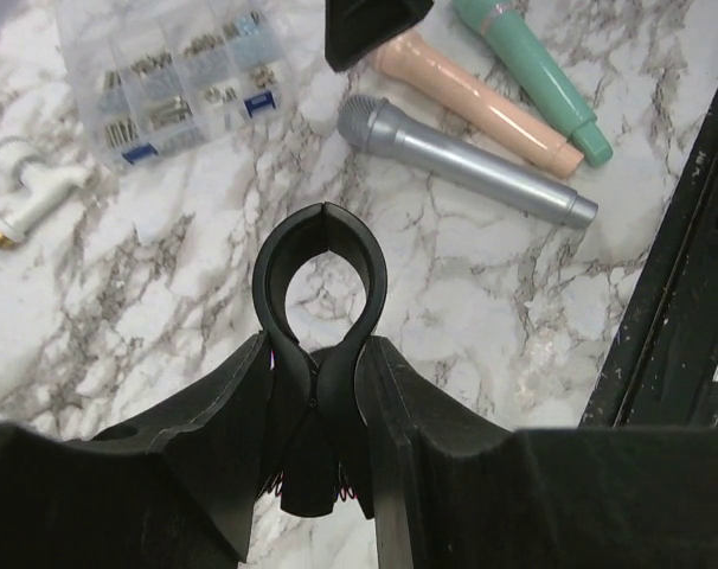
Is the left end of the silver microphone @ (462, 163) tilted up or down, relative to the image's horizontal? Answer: up
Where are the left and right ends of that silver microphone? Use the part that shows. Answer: (340, 111) and (593, 219)
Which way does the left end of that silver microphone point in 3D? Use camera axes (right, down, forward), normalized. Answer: [-0.91, -0.42, 0.06]
